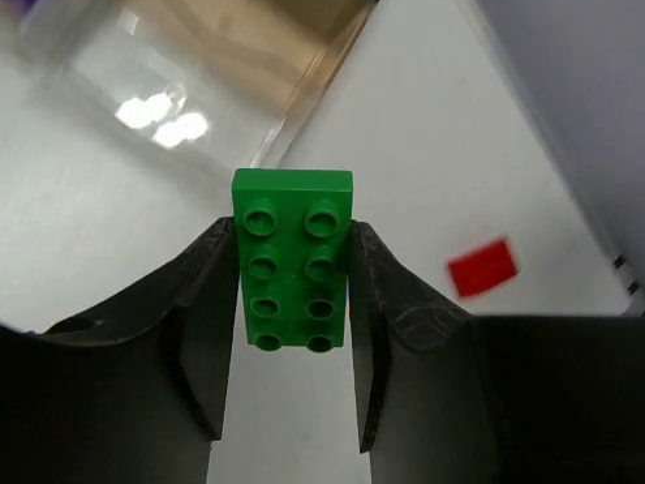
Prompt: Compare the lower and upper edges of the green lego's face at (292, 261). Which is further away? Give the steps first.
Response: Normal (right, down, forward): [-0.01, 0.59, -0.80]
Result: Lower.

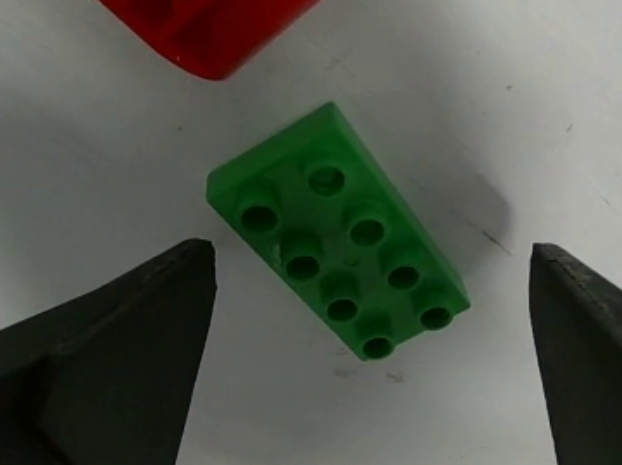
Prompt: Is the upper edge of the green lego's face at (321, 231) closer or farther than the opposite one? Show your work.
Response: Normal (right, down, forward): [0.10, 0.58, -0.81]
Result: Closer.

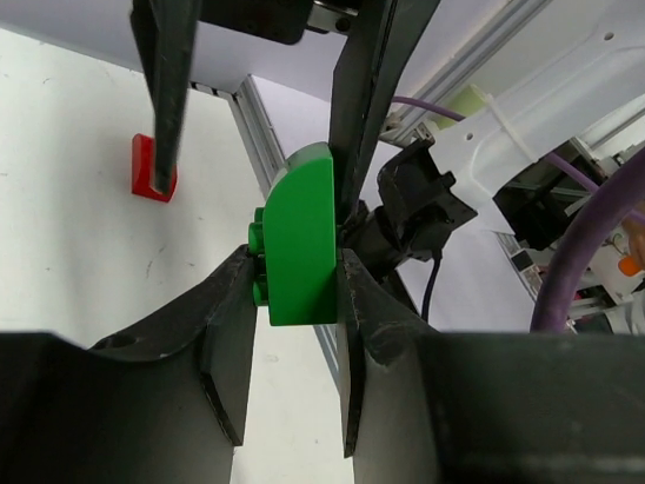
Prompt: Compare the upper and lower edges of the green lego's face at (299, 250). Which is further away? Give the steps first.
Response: Normal (right, down, forward): [0.03, 0.34, -0.94]
Result: Lower.

